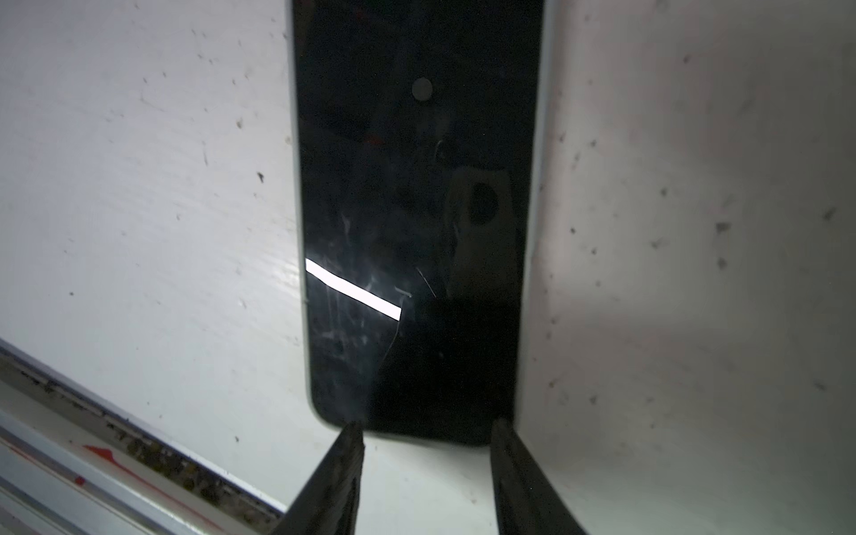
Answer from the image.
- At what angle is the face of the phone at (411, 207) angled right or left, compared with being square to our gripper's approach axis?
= Left by 10 degrees.
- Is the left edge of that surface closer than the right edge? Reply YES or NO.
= NO
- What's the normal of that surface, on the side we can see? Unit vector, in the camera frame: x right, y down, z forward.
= (-0.16, 0.18, -0.97)
